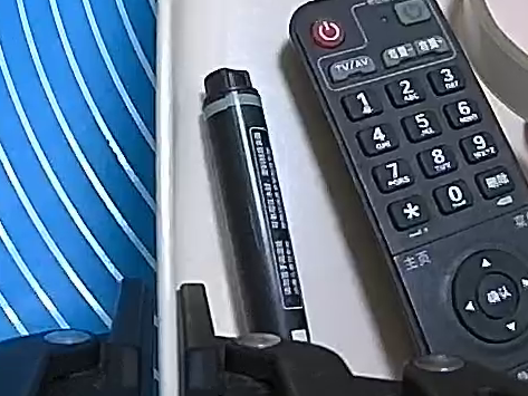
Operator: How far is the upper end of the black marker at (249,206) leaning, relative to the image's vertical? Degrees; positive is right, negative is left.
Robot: -11
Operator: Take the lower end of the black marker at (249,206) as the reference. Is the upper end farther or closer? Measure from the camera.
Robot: farther
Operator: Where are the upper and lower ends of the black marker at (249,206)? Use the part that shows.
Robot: (222,68) and (275,344)
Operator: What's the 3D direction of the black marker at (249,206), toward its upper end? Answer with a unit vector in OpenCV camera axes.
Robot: (-0.19, -0.95, 0.24)
